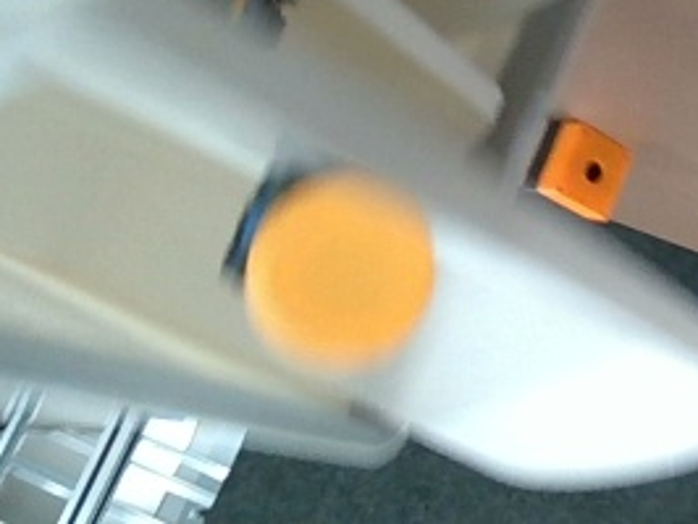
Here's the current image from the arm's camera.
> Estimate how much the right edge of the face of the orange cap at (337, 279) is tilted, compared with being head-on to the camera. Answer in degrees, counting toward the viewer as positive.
-6
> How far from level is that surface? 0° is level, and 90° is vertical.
82 degrees
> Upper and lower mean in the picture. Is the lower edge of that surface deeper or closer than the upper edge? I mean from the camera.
Deeper
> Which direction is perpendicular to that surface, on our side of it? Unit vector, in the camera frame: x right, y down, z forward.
(0.12, 0.17, -0.98)
